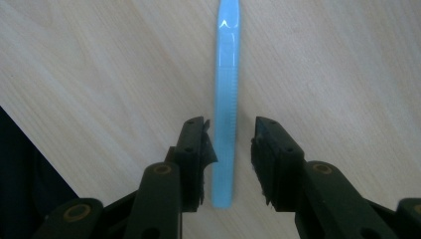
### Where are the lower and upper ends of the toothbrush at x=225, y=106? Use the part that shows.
x=221, y=207 and x=229, y=0

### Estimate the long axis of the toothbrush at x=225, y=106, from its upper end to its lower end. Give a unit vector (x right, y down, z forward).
(-0.02, 0.98, 0.20)

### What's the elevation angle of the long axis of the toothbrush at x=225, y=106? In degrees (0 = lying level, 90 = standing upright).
3°.

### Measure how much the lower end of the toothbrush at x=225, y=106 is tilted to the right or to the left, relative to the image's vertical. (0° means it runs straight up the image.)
2° to the left.

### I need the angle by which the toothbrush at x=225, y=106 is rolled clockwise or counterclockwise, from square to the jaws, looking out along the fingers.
1° clockwise.

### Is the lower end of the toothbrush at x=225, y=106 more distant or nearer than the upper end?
More distant.

